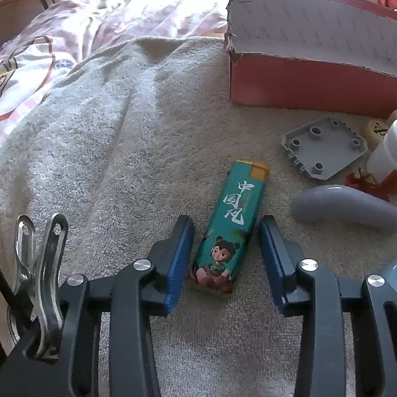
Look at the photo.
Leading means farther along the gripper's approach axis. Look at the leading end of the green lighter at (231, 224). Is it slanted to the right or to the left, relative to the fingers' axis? Right
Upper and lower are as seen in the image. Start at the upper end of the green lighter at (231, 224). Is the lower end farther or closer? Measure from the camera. Closer
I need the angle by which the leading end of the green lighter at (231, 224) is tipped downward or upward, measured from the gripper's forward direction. Up by 38 degrees
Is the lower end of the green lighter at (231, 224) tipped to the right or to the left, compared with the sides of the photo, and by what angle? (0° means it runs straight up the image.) Left by 20 degrees
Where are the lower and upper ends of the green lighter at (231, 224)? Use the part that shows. (206, 288) and (254, 160)
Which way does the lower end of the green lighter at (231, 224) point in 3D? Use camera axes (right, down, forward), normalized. x=-0.39, y=0.83, z=-0.40
